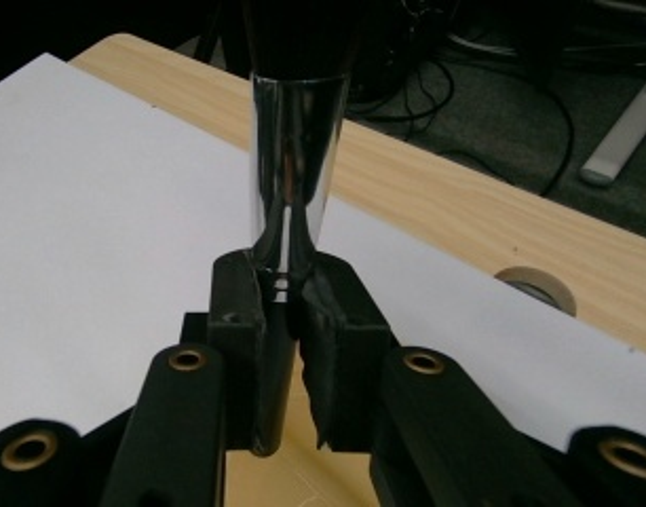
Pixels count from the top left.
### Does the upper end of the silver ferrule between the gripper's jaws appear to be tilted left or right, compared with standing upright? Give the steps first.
Ends: upper column 297, row 74; lower column 280, row 300
Axis, lower to upper (right, down, forward): (0.11, -0.80, -0.58)
Up: (-0.02, -0.57, -0.82)
Result: Right.

